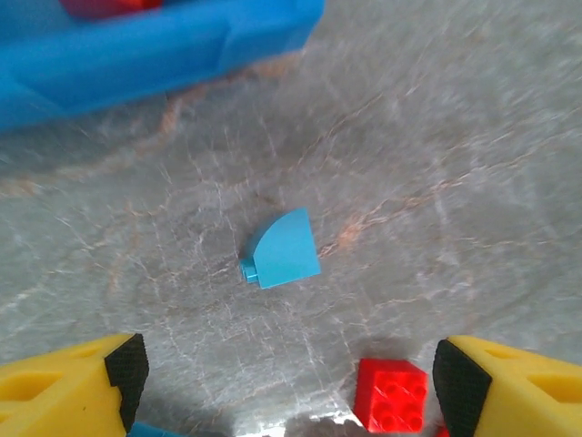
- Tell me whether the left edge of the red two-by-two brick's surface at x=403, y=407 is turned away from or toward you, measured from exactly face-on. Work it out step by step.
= Normal (right, down, forward): (0.19, -0.02, -0.98)
Result: Toward me
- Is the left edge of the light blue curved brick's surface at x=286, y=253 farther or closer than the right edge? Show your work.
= Normal (right, down, forward): (0.23, -0.03, -0.97)
Result: Closer
